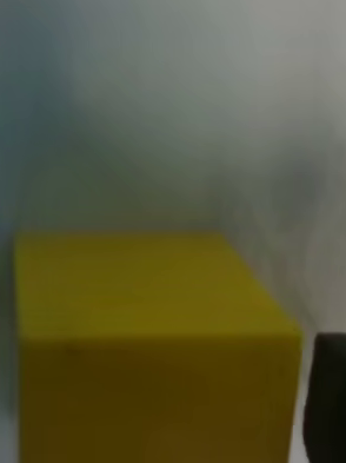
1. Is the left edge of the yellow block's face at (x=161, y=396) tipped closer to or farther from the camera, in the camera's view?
closer
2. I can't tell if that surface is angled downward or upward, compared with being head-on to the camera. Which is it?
down
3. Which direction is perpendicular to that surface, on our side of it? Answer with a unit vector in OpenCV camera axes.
(0.22, 0.32, -0.92)
